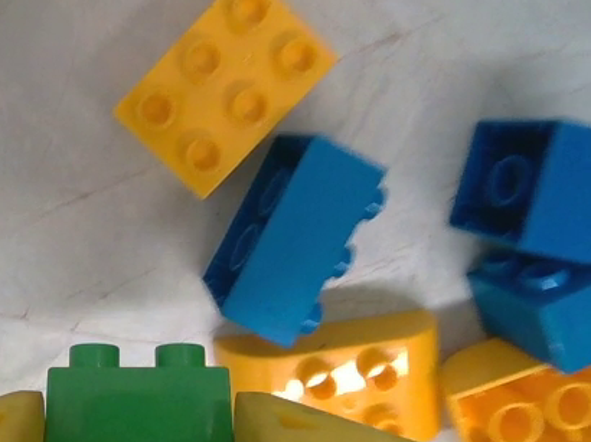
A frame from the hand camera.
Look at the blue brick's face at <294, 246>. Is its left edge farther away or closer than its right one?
Closer.

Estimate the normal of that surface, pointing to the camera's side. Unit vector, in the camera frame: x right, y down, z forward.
x=0.29, y=0.16, z=-0.95

